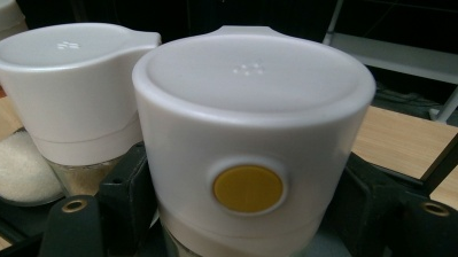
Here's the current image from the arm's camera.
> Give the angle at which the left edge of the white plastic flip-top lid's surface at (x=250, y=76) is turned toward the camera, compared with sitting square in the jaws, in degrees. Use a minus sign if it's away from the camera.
-1
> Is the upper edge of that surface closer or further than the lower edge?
Further
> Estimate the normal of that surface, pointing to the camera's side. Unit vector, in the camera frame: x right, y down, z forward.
[0.03, -0.77, -0.64]
